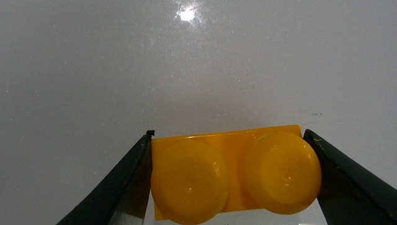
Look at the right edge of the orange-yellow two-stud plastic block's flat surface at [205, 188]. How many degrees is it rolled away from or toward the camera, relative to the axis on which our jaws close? 2° toward.
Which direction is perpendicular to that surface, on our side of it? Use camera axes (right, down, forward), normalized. [-0.01, -0.16, -0.99]
